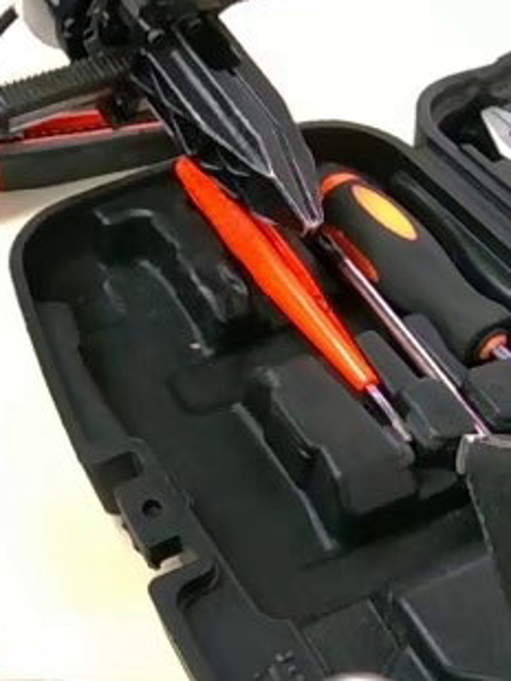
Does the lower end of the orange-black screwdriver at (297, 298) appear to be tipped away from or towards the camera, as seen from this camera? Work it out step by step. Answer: Ends: lower (414, 437); upper (180, 159)
Axis, upper to lower (right, down, forward): (0.54, 0.69, -0.48)
Result: Towards
